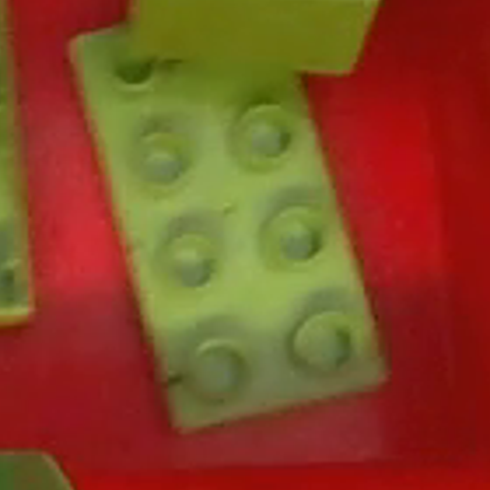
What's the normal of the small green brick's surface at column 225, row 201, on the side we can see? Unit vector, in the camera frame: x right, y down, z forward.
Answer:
(0.08, -0.10, -0.99)
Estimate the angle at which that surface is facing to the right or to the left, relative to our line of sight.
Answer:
To the right by 4°
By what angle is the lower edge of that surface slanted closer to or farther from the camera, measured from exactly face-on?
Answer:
Closer to the camera by 8°
